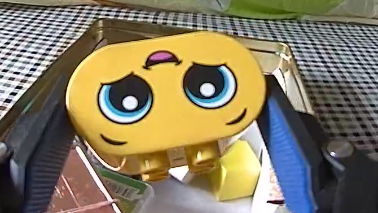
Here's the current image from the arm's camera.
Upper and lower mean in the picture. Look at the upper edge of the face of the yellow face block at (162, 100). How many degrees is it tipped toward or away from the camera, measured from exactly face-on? 21 deg away.
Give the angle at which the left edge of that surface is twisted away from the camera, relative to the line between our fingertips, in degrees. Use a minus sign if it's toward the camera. -1
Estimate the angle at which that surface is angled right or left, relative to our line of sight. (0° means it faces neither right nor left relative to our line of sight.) 1 deg right.
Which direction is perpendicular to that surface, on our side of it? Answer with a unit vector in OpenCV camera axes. [0.08, -0.35, -0.93]
